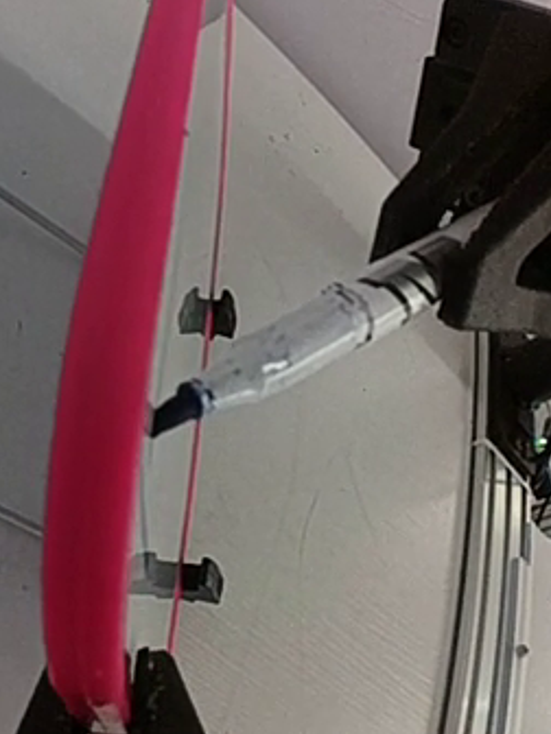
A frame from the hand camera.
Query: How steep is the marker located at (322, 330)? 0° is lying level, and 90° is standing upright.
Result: 22 degrees
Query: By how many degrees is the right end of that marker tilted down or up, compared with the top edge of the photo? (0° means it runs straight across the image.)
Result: 31 degrees up
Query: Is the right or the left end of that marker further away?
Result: right
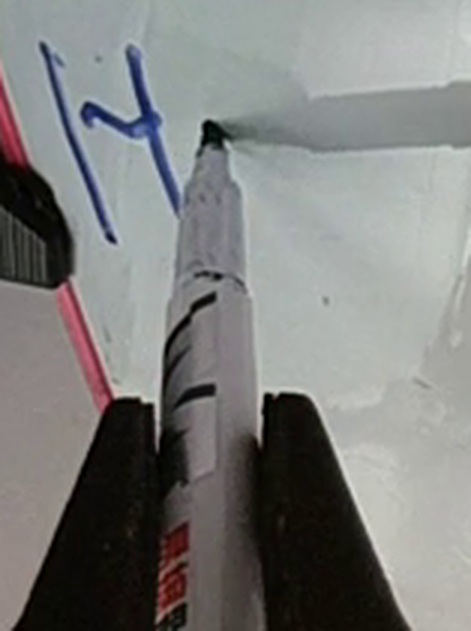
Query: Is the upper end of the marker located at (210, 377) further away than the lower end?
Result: yes
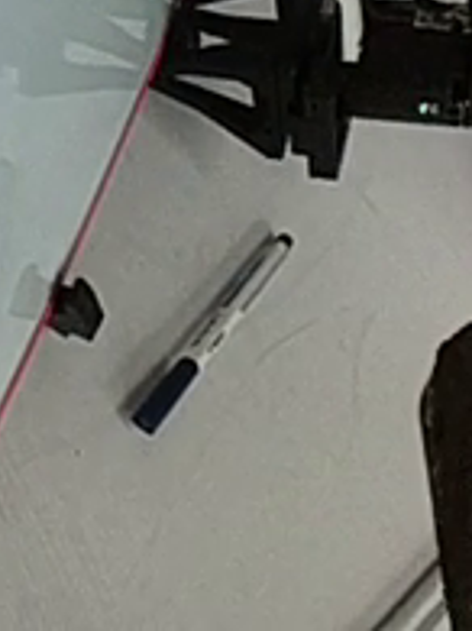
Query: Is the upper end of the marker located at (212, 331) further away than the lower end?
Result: yes
